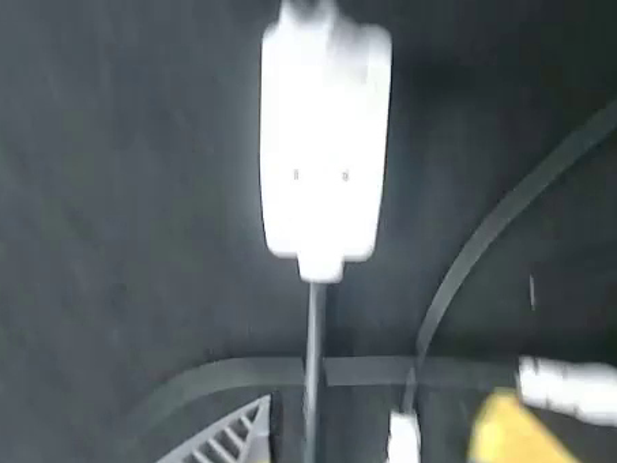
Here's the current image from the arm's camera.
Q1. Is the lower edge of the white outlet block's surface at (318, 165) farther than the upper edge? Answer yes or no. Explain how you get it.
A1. Normal (right, down, forward): [0.00, 0.36, -0.93]
Result: yes

